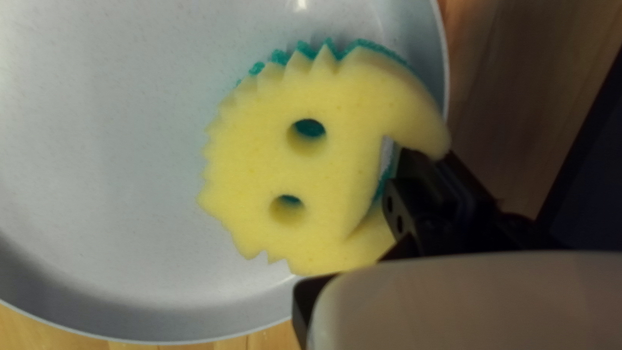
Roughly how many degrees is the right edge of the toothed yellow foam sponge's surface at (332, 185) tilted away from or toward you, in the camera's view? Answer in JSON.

{"direction": "away", "degrees": 3}

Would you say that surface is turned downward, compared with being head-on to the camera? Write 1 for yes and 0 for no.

1

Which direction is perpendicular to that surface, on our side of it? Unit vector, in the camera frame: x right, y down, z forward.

[-0.01, 0.42, -0.91]

